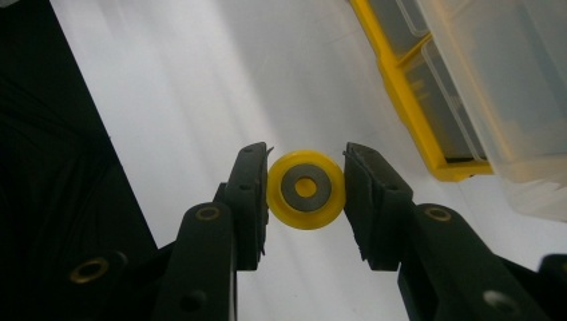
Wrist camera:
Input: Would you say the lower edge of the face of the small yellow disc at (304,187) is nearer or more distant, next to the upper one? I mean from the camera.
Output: More distant
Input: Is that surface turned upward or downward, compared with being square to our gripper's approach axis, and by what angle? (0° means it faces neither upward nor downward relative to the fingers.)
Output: Up by 13 degrees
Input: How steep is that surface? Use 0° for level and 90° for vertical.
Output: 9 degrees
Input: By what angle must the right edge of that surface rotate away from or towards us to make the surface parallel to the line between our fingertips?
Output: Turn it away from us by 3 degrees
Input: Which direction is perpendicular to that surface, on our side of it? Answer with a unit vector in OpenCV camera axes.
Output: (-0.05, 0.08, -1.00)
